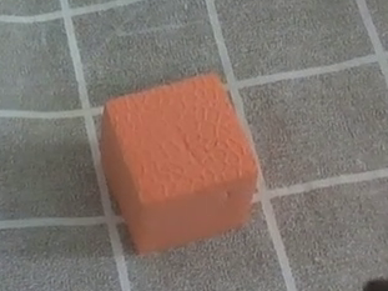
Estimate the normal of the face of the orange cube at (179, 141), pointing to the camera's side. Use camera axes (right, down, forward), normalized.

(0.13, -0.48, -0.87)

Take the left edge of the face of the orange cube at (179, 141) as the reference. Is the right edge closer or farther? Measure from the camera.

Farther.

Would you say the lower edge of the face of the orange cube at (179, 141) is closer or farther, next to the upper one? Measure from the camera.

Closer.

